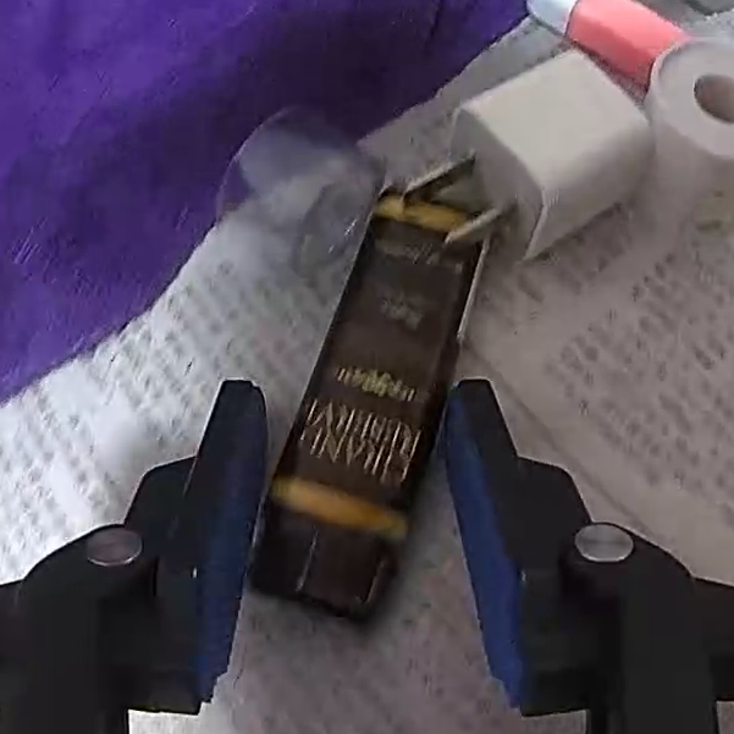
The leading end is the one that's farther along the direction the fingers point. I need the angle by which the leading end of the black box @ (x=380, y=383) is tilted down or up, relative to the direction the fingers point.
43 degrees up

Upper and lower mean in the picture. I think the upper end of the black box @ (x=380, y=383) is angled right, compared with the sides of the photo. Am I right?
Yep

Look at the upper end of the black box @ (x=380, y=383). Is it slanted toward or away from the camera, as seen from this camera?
Away

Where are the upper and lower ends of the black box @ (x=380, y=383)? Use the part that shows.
(x=448, y=155) and (x=306, y=608)

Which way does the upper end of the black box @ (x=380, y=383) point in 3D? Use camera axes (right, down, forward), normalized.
(0.29, -0.90, 0.34)

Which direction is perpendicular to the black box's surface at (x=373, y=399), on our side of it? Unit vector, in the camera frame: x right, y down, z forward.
(0.01, -0.35, -0.94)

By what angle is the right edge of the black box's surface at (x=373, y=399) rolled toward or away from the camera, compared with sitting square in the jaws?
1 degree toward

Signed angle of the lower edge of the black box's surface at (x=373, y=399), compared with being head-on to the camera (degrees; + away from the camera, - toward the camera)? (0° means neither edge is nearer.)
-18

